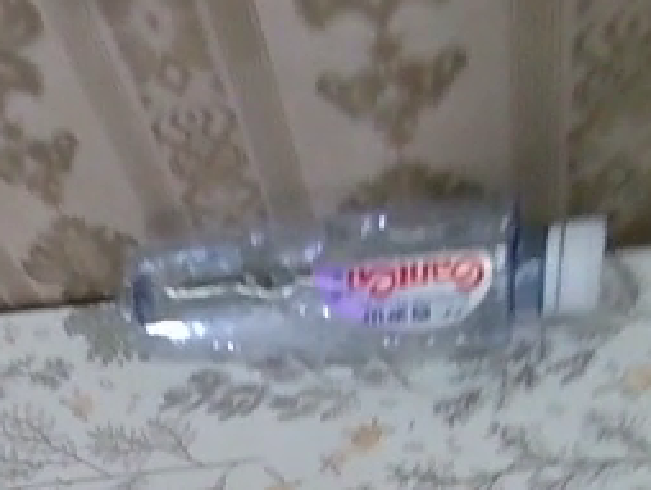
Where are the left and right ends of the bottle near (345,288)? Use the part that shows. (121,304) and (602,270)
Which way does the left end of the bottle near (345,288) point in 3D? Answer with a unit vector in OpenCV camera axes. x=-0.96, y=0.04, z=0.28
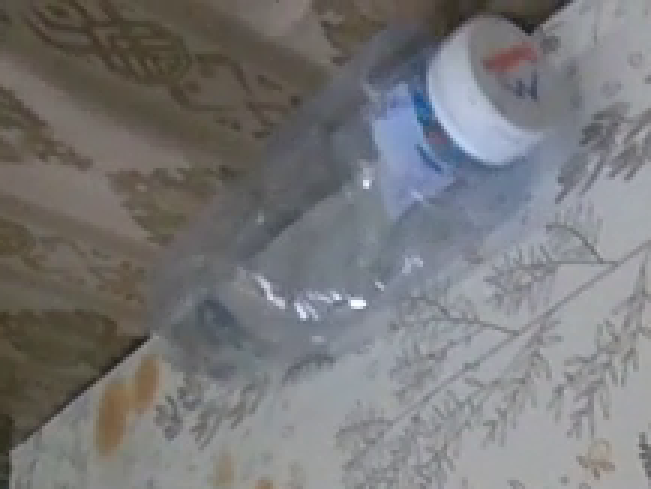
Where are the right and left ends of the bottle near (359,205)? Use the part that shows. (550,53) and (172,357)
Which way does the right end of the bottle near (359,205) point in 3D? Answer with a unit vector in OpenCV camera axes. x=0.49, y=-0.39, z=-0.78
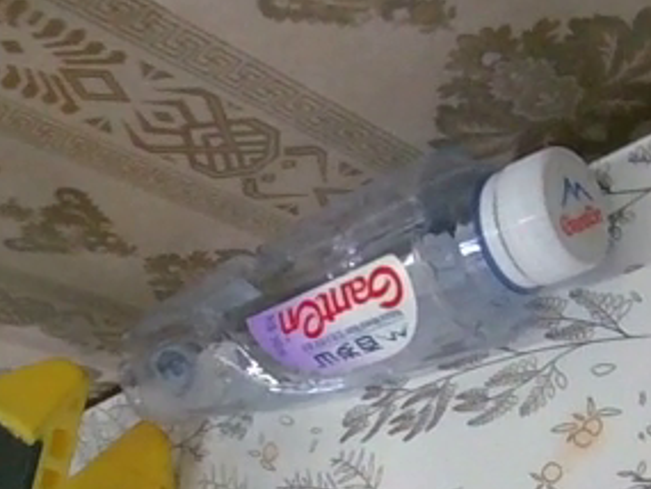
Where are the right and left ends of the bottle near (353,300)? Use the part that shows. (606,202) and (124,389)
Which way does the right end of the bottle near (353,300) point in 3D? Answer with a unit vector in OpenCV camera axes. x=0.68, y=-0.31, z=-0.67
